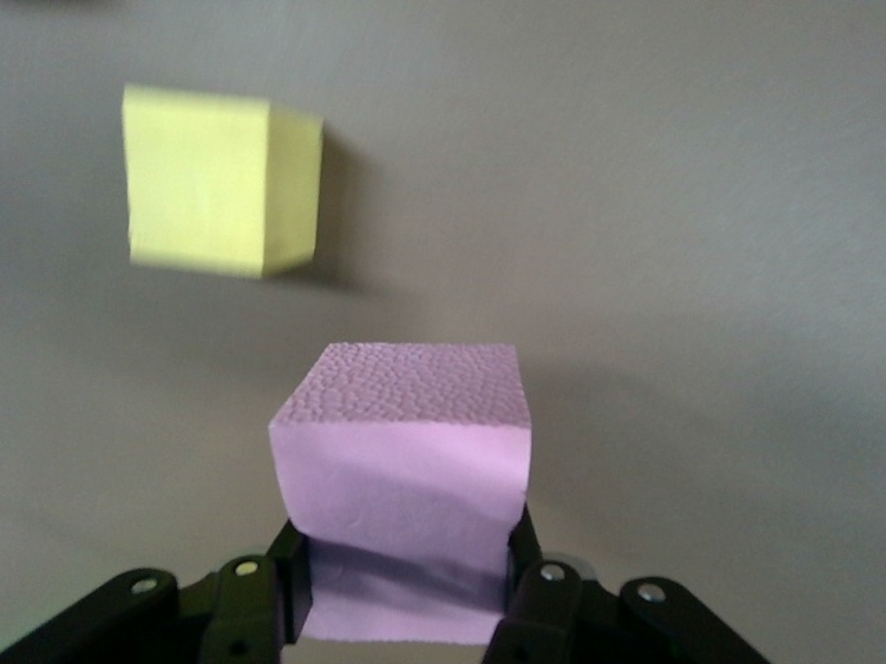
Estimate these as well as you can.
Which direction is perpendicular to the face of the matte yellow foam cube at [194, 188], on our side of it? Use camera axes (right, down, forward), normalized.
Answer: x=-0.13, y=0.24, z=-0.96
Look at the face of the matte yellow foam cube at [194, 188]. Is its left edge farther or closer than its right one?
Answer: Farther
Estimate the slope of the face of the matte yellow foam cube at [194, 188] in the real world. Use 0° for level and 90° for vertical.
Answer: 1 degree
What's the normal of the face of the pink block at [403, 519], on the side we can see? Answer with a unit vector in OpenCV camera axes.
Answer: x=-0.04, y=0.29, z=-0.96
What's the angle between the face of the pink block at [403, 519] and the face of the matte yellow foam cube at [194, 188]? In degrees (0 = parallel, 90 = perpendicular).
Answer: 6 degrees
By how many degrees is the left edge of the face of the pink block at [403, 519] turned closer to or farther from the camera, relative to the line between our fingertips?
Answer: 2 degrees farther
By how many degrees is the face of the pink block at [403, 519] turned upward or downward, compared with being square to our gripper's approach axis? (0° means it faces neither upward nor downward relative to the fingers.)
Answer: 13 degrees down
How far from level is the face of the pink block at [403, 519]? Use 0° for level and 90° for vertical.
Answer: 6 degrees
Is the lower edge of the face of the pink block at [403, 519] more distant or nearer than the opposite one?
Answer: More distant
